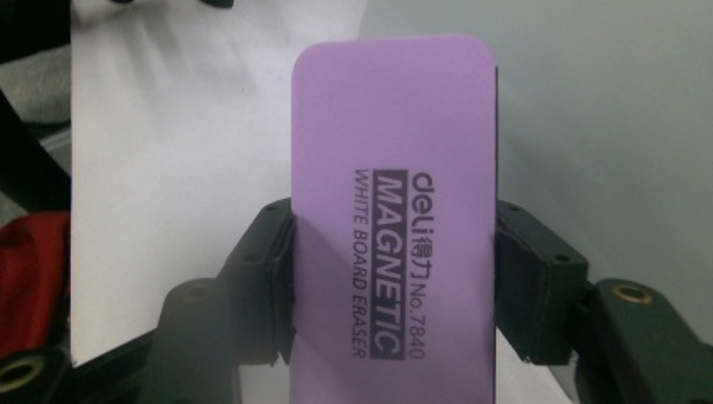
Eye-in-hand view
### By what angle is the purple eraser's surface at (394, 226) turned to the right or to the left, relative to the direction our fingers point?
10° left

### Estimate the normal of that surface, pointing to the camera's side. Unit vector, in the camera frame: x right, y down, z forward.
x=-0.15, y=-0.02, z=-0.99

